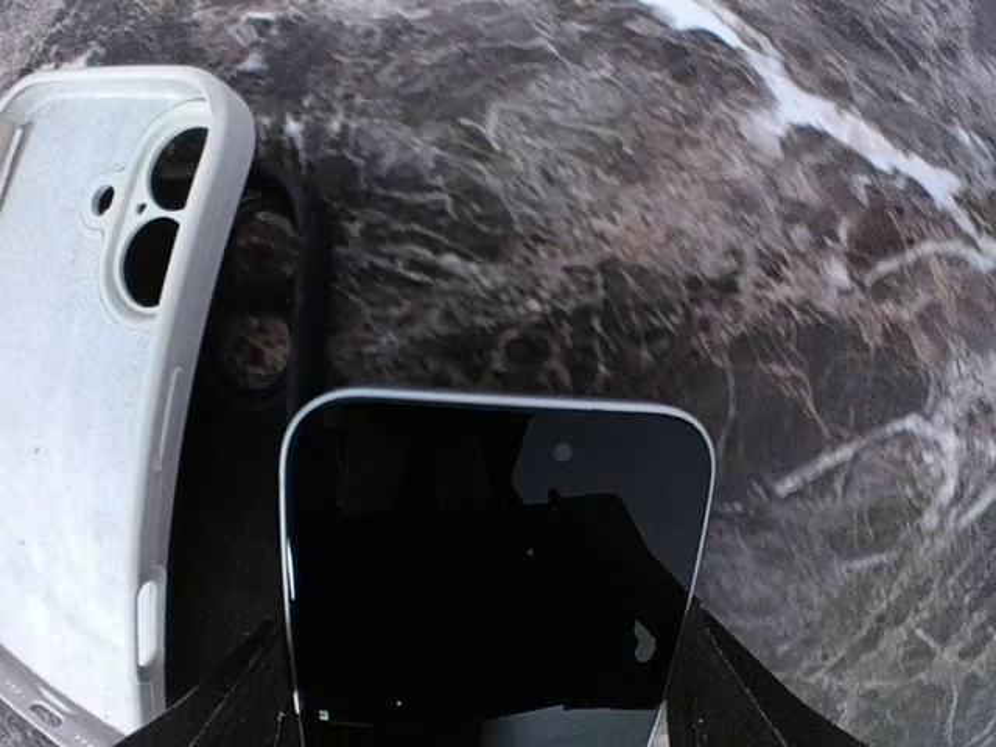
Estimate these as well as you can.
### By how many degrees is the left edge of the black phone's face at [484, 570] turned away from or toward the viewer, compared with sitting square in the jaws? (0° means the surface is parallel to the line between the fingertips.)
4 deg toward the viewer

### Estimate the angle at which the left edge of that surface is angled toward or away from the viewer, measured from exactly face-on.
4 deg toward the viewer

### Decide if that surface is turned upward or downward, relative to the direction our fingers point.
Upward

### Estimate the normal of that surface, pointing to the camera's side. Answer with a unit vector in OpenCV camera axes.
[0.08, 0.03, -1.00]

